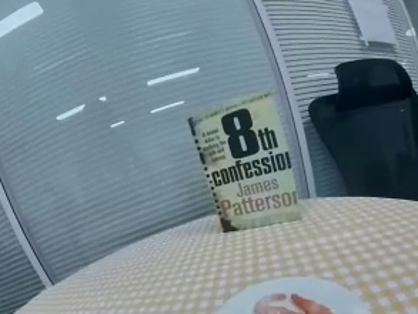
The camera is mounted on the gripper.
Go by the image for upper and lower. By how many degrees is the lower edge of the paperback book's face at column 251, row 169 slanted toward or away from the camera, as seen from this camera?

8 degrees away

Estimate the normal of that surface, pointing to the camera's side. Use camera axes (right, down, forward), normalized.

(-0.32, 0.10, -0.94)

